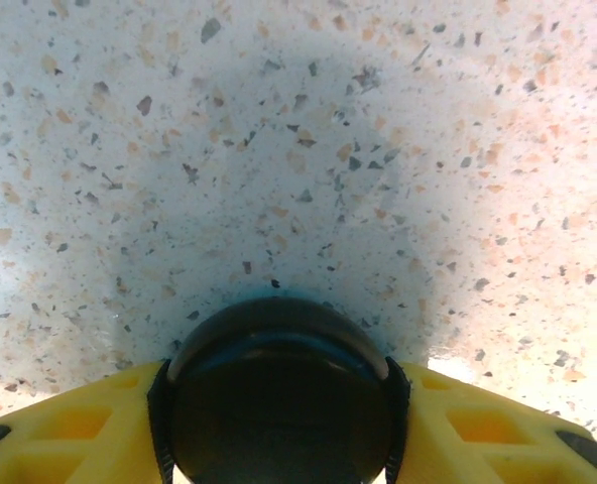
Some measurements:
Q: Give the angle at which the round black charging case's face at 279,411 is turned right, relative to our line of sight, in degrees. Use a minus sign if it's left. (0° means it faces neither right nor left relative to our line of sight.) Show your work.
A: Normal (right, down, forward): [0.05, 0.24, -0.97]
Result: 0
